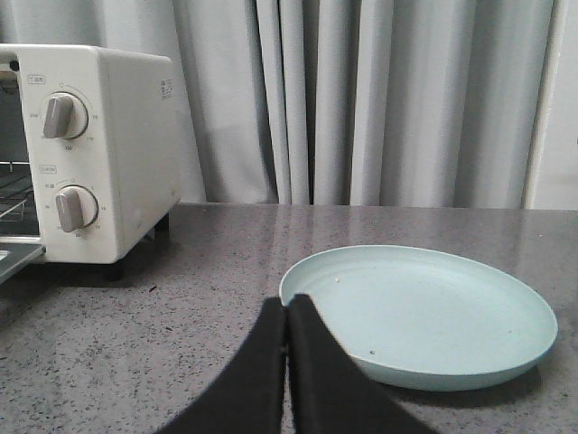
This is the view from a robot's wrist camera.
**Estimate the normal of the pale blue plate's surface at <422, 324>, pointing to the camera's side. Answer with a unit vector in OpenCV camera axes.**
(0.00, -0.95, -0.33)

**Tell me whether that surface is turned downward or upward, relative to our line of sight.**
Up

